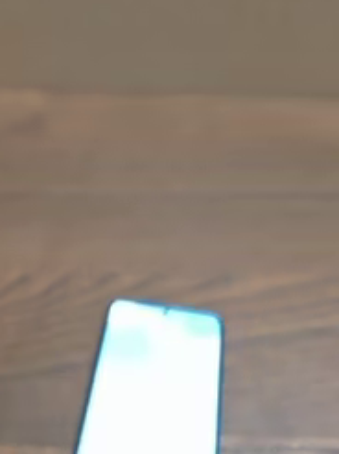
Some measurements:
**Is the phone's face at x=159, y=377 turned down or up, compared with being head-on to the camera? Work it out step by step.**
Normal (right, down, forward): x=0.08, y=-0.72, z=-0.69
Result: up

